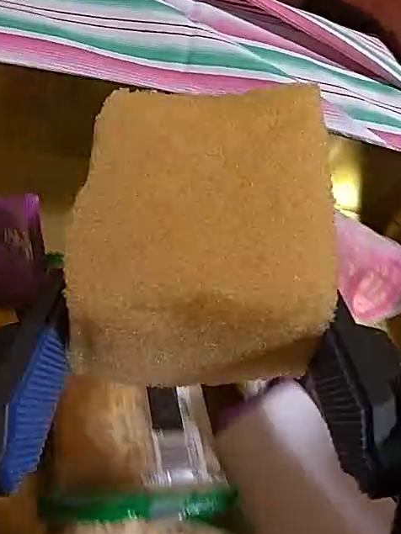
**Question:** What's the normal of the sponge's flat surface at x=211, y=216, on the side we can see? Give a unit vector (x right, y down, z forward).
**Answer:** (0.10, -0.44, -0.89)

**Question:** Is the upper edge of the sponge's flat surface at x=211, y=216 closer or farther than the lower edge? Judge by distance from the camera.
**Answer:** Farther.

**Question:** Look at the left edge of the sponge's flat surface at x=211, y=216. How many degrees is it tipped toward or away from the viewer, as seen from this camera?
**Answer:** Toward the viewer by 8°.

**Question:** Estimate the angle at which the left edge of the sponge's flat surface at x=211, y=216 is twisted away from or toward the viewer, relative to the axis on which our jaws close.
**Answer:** Toward the viewer by 3°.

